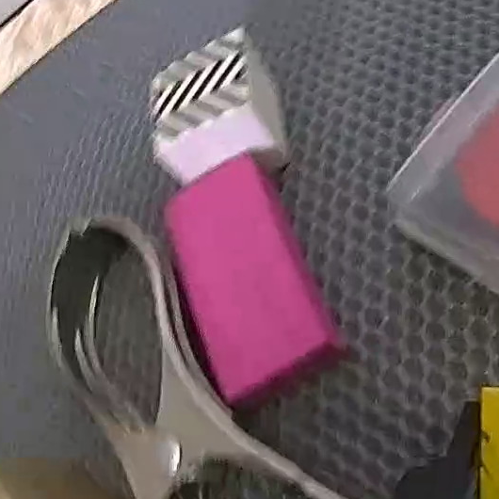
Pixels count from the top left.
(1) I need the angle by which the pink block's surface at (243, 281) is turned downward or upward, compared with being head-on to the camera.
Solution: Up by 17°
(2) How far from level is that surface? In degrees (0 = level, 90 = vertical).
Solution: 4°
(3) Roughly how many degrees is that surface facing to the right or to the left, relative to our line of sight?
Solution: Left by 31°
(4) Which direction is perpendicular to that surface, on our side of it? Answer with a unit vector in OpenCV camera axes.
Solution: (-0.49, -0.31, -0.82)
